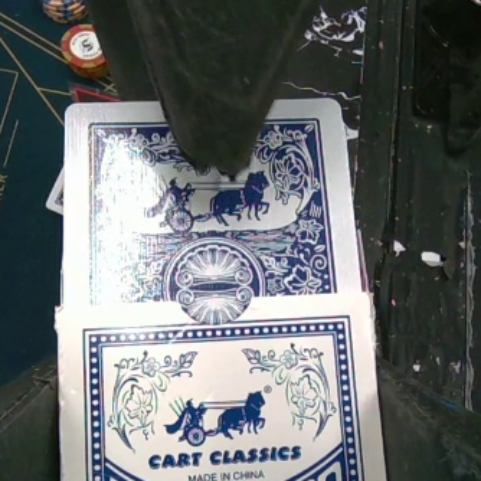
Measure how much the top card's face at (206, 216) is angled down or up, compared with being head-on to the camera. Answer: 22° up
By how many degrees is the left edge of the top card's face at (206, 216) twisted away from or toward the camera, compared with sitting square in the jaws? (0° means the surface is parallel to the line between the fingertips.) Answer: 2° toward
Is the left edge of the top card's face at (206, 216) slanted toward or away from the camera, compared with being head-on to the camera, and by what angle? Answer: 1° toward
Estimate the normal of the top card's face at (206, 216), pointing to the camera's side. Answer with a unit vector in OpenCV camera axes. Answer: [0.07, -0.34, -0.94]
